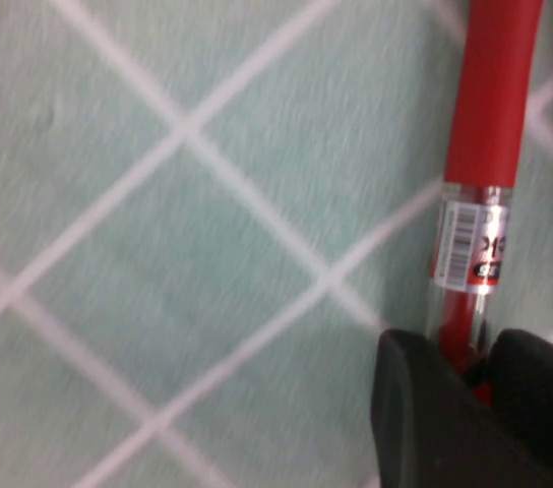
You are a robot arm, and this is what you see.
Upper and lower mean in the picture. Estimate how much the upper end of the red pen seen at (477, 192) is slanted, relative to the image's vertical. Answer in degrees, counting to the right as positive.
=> 8
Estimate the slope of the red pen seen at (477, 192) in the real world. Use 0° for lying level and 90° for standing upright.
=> 2 deg
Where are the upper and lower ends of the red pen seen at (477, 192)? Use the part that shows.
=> (503, 0) and (453, 370)
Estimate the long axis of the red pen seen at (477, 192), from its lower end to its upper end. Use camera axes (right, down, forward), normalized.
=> x=0.07, y=-0.98, z=-0.17
